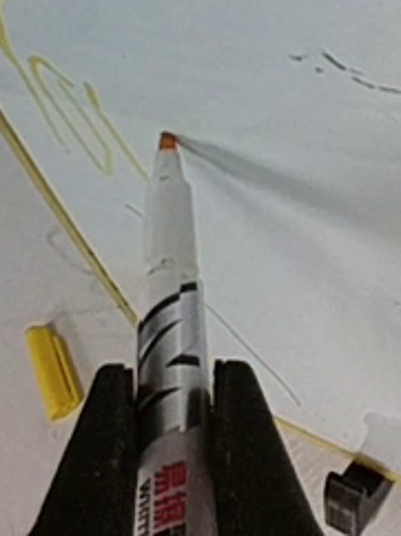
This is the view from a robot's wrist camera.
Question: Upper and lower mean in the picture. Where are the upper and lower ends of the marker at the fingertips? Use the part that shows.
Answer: (169, 133) and (175, 535)

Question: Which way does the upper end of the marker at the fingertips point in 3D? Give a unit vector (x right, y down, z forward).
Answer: x=-0.04, y=-0.72, z=0.69

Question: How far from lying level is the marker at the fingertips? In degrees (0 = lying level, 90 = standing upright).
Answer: 24°.

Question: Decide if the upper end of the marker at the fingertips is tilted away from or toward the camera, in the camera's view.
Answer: Away.

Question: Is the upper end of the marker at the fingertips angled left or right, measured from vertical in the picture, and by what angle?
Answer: Left by 1°.

